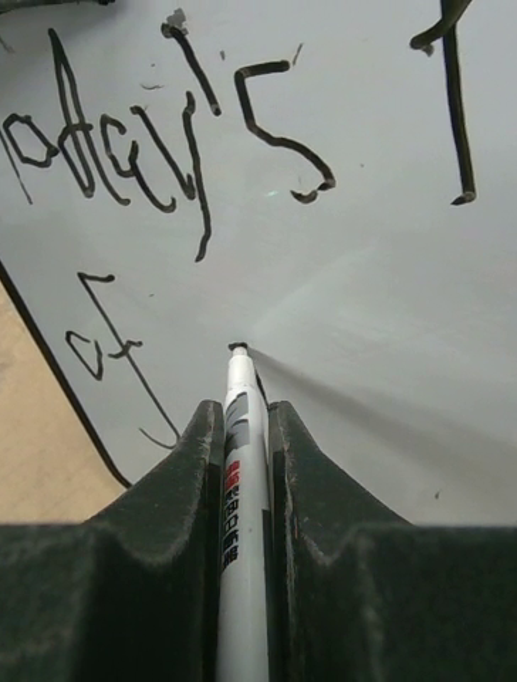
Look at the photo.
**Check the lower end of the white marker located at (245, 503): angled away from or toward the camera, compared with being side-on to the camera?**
Toward

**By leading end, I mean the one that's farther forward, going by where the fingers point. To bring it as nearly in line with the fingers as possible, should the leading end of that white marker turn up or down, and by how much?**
Turn it 26 deg up

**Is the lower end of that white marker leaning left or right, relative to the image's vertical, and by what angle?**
0 deg

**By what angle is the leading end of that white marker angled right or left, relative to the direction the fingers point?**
1 deg left

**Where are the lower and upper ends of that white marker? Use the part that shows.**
(246, 681) and (244, 344)

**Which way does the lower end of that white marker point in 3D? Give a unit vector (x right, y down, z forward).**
x=0.02, y=0.33, z=-0.94

